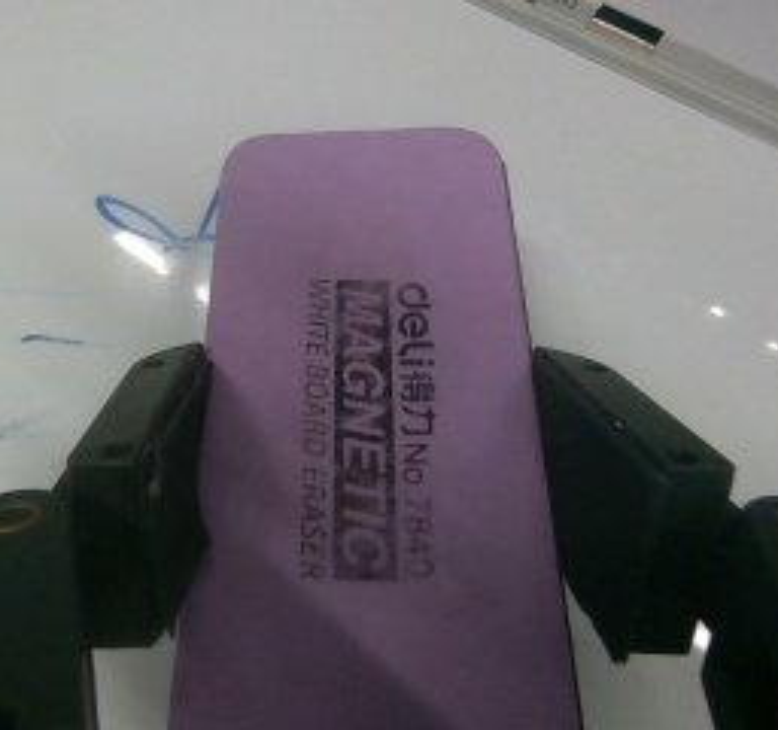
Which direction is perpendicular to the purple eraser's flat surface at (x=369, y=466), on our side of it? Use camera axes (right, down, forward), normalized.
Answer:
x=0.04, y=-0.37, z=-0.93
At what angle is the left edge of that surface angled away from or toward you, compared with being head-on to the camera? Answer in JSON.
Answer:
{"direction": "toward", "degrees": 1}
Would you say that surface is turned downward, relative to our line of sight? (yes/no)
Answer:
No
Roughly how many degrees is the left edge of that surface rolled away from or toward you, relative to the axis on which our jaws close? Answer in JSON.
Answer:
{"direction": "away", "degrees": 5}
